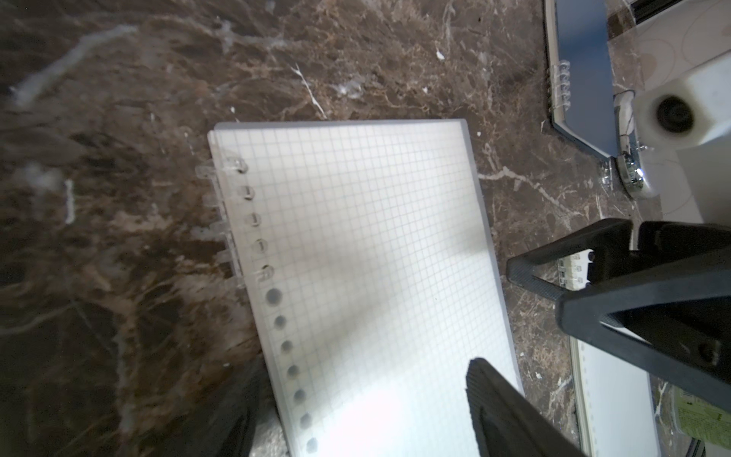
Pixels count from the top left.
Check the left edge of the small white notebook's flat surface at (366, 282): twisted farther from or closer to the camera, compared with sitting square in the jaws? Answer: closer to the camera
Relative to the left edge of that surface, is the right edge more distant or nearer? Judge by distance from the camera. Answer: more distant
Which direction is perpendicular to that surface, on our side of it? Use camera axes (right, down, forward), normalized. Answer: [0.52, -0.08, -0.85]
